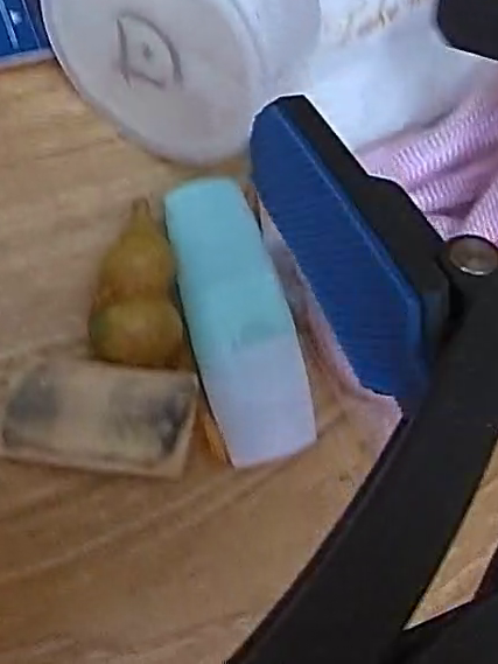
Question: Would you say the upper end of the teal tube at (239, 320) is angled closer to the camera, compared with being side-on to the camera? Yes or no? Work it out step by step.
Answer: Ends: upper (199, 177); lower (274, 462)
Axis, lower to upper (right, down, forward): [-0.28, -0.95, 0.15]
Result: no

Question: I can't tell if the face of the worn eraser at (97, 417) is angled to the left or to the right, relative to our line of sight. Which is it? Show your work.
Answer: Normal (right, down, forward): [0.34, -0.19, -0.92]
Result: to the right

